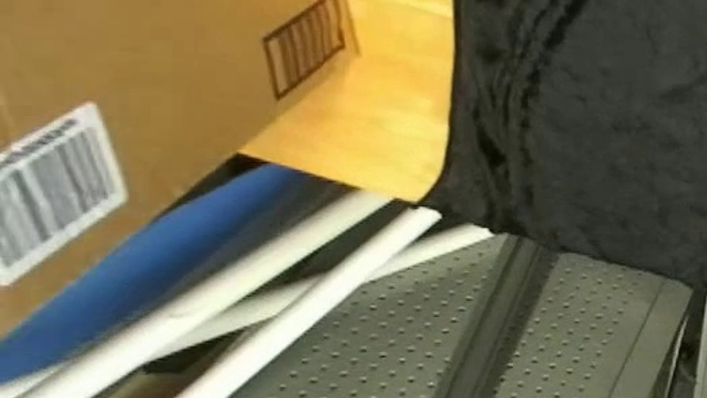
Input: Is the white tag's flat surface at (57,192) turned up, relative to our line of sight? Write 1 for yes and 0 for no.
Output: 0
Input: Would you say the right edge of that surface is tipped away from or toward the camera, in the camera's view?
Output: away from the camera
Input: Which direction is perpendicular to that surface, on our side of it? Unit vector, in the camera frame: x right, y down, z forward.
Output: [0.89, 0.20, -0.41]
